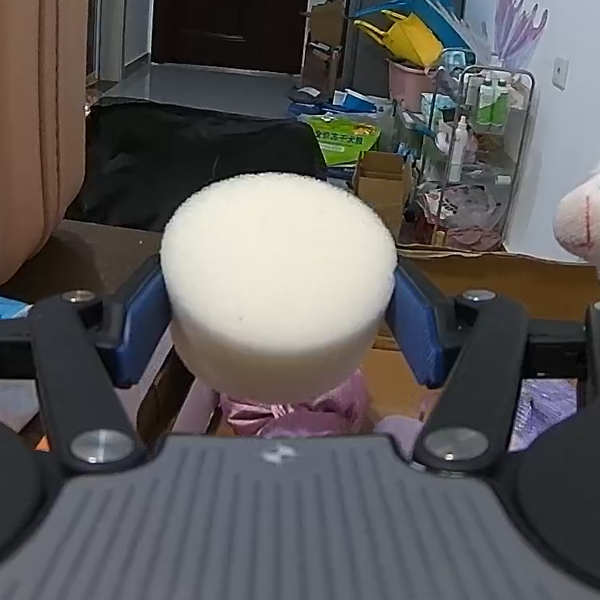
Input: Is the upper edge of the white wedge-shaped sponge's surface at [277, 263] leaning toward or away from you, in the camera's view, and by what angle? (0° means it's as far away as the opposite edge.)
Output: 33 deg away.
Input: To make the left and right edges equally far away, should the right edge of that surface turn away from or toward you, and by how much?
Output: Turn it 4 deg toward me.
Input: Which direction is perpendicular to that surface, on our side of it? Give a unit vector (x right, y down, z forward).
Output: x=0.09, y=-0.49, z=-0.87
